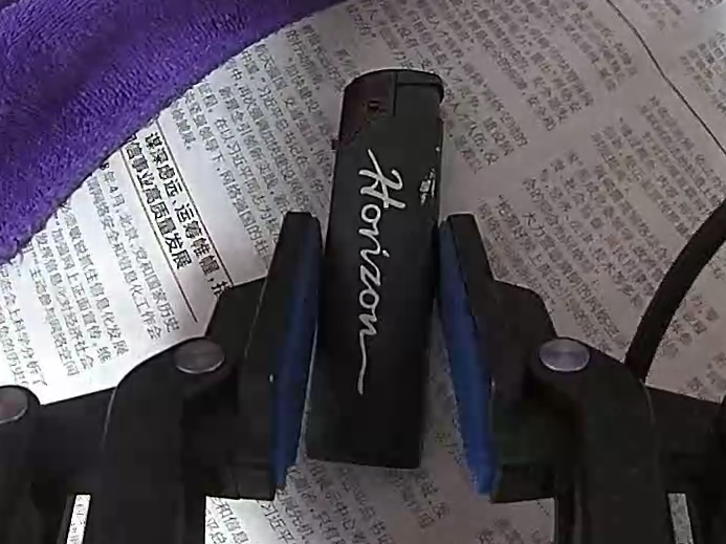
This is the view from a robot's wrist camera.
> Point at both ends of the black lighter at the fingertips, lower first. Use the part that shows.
(x=360, y=464) and (x=394, y=69)
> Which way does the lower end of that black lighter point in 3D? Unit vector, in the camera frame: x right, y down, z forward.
x=-0.09, y=0.98, z=-0.18
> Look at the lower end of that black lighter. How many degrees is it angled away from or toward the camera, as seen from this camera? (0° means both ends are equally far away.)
toward the camera by 12°
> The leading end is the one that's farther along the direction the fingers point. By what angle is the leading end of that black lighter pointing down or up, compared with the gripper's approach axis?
up by 46°
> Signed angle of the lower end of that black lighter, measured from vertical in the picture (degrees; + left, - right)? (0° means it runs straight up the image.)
5
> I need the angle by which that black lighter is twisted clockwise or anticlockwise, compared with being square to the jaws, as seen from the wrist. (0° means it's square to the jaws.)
clockwise by 7°
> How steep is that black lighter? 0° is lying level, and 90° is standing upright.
1°
